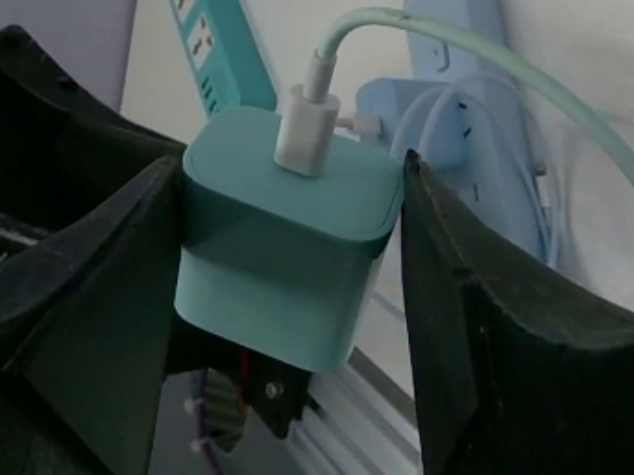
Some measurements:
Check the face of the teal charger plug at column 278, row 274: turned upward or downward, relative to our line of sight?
Downward.

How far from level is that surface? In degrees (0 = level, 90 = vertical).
47 degrees.

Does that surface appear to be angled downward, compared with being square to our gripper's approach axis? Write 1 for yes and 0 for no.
0

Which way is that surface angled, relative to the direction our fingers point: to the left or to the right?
To the left.

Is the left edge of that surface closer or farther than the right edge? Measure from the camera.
Farther.

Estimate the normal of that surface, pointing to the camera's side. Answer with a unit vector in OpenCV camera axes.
(-0.26, 0.64, -0.73)

